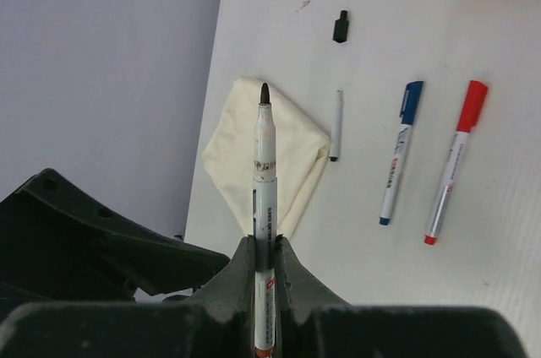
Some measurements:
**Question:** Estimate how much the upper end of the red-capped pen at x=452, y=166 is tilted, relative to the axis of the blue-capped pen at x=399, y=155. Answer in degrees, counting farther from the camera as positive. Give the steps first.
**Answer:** Ends: upper x=480, y=81; lower x=427, y=243
Axis, lower to upper (right, down, forward): x=0.21, y=-0.97, z=-0.13
Other ends: upper x=415, y=80; lower x=384, y=225
Other axis, lower to upper: x=0.17, y=-0.98, z=-0.06
Result: -2

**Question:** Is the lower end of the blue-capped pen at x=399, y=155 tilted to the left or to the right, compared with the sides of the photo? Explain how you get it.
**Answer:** Ends: lower x=384, y=225; upper x=415, y=80
Result: To the left.

